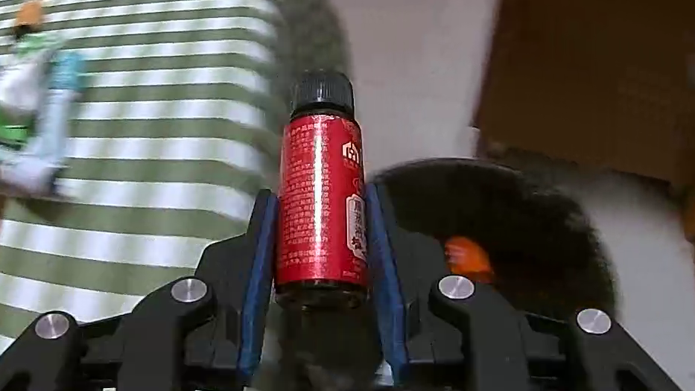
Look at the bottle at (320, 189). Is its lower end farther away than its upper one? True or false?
false
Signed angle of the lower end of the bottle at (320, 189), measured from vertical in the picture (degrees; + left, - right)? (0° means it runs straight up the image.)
0
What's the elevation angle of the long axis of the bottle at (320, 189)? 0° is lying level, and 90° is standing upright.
5°
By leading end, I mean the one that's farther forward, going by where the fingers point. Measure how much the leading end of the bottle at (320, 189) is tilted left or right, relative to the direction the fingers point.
0°
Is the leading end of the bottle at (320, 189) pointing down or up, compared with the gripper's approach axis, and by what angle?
29° up
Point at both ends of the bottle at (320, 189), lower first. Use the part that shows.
(320, 307) and (320, 71)
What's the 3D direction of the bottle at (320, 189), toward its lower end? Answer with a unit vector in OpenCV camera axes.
x=0.04, y=0.84, z=-0.54
